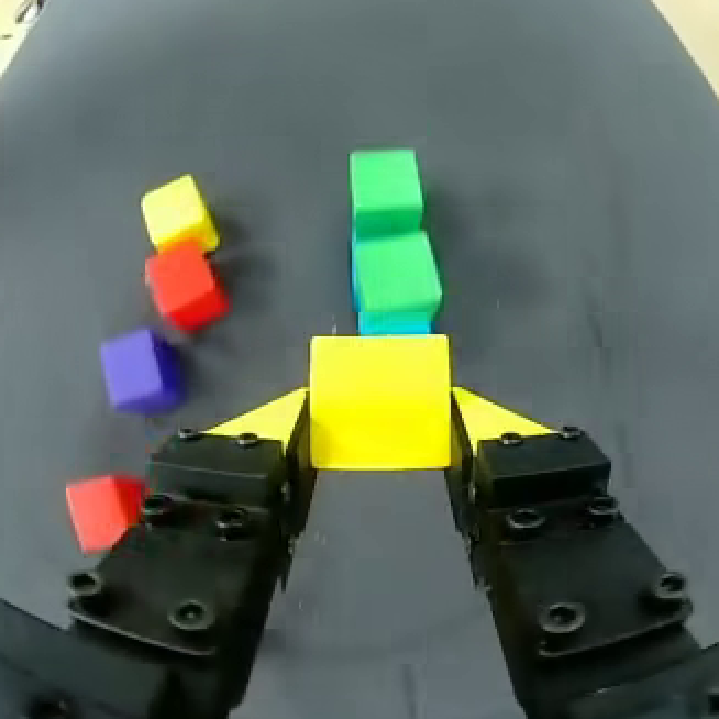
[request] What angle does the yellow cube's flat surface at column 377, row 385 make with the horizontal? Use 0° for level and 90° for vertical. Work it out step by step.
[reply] Normal (right, down, forward): x=-0.08, y=-0.47, z=-0.88
Up: x=0.00, y=-0.22, z=-0.98
Result: 16 deg
